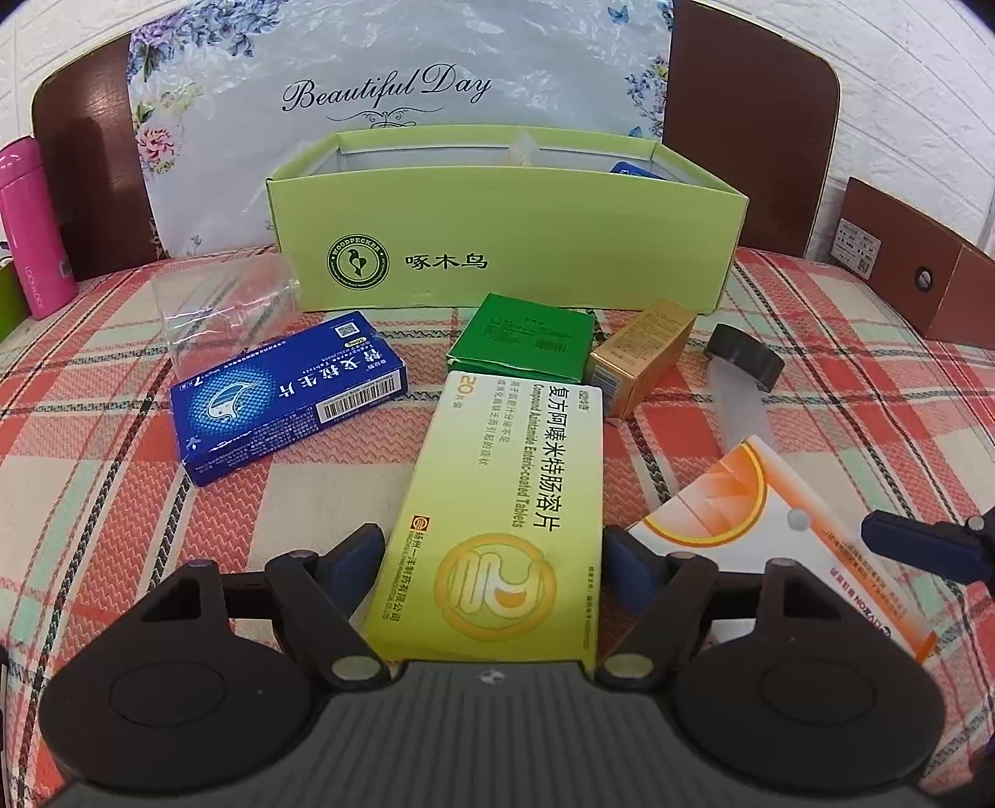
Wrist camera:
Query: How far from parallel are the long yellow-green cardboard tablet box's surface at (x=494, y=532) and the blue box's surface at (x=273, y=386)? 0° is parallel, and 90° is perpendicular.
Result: 4 degrees.
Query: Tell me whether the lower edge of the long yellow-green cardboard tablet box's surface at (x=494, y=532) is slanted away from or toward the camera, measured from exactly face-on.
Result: Toward.
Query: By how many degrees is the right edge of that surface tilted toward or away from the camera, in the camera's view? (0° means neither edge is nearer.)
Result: 0 degrees.
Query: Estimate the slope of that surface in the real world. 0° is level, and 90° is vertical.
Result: 3 degrees.
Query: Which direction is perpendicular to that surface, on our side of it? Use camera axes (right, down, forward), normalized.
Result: x=0.00, y=-0.70, z=-0.72
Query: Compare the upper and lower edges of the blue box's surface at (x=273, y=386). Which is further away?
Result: Upper.
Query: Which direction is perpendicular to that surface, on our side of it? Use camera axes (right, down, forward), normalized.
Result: x=0.07, y=-0.70, z=-0.71
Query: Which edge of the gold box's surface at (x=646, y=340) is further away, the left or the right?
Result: Right.
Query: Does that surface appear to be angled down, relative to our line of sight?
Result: No.
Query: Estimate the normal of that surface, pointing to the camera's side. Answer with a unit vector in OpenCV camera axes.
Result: x=0.10, y=-0.68, z=-0.73
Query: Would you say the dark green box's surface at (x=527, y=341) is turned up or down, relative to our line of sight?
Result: Up.
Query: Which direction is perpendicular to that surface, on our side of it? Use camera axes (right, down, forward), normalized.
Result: x=0.05, y=-0.72, z=-0.70
